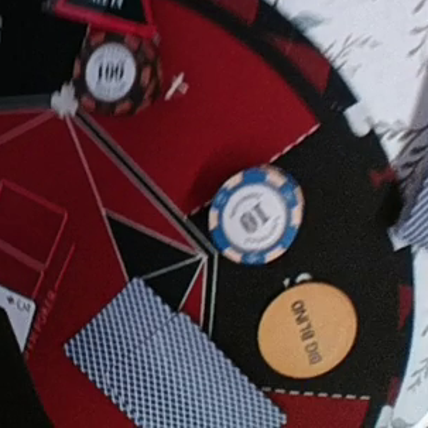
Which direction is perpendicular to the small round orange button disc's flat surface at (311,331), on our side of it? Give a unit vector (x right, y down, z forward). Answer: (-0.11, 0.15, -0.98)
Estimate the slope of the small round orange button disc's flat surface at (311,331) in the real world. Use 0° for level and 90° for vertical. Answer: 1°
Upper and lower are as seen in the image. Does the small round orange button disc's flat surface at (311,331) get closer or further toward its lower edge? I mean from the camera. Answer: further
